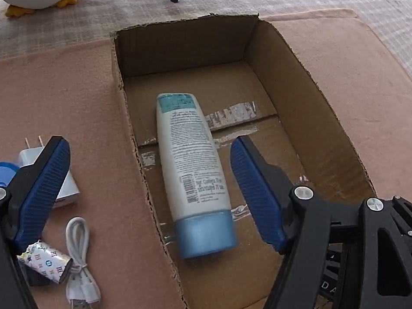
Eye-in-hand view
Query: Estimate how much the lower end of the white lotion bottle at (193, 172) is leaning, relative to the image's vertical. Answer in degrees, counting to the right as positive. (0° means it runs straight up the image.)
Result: 13
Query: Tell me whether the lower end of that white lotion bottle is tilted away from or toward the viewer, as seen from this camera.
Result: Toward
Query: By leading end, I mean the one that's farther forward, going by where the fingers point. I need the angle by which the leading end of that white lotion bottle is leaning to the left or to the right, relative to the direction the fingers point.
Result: Left by 9 degrees
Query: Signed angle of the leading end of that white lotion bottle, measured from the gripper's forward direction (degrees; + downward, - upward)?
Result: -32
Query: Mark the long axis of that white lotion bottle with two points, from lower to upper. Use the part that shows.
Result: (211, 253) and (173, 90)
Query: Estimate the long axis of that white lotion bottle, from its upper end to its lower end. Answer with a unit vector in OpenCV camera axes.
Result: x=0.25, y=0.90, z=-0.36
